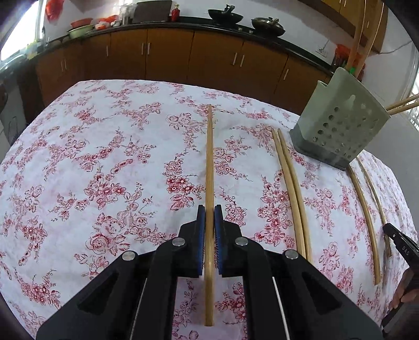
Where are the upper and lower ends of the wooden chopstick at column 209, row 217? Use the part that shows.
column 209, row 105 and column 209, row 326

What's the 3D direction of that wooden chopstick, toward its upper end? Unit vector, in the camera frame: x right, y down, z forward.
[0.00, -0.79, 0.62]

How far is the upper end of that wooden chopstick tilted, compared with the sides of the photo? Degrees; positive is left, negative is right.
0

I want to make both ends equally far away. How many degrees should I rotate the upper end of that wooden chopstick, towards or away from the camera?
turn it 36° towards the camera

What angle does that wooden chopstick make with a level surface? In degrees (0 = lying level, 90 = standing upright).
1°

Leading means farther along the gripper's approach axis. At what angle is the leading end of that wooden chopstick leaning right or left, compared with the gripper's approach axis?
1° right

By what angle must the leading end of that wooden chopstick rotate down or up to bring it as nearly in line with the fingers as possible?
turn it 37° down

